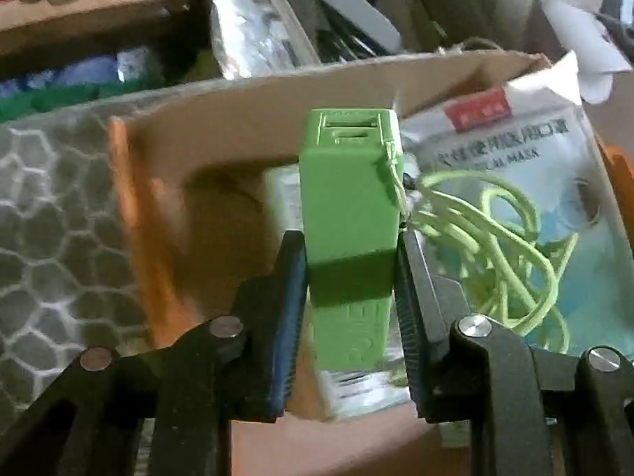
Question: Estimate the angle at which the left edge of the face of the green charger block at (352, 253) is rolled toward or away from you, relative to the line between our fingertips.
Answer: 1° away from me

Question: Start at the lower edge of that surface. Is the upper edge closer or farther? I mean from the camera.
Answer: closer

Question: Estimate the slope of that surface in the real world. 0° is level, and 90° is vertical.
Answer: 57°

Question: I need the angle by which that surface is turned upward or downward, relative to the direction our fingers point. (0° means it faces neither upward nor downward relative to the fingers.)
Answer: 10° downward

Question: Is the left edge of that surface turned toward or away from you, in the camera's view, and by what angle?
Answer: 0°

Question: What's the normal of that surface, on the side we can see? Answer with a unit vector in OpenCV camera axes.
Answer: x=-0.07, y=0.63, z=-0.78

